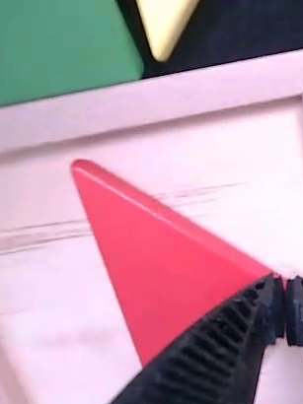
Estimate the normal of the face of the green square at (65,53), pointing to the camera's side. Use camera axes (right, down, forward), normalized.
x=-0.20, y=0.35, z=-0.91
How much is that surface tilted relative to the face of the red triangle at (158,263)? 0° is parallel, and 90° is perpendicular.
3 deg
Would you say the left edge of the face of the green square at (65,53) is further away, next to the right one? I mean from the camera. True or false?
true
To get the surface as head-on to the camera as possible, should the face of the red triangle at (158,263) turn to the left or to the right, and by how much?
turn it to the right by 14 deg
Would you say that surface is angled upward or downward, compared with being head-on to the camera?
downward
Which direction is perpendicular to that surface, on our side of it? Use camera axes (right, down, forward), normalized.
x=-0.24, y=0.33, z=-0.91
